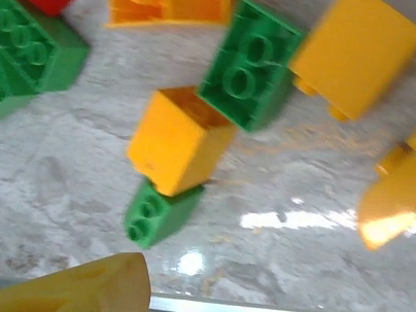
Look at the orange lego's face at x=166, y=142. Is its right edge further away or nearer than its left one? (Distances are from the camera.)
nearer
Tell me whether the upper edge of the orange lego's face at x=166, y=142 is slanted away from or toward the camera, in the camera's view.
toward
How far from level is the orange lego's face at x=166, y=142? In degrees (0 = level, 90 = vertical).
1°
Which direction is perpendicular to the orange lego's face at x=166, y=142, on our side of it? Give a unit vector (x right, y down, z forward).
x=-0.56, y=0.20, z=-0.80
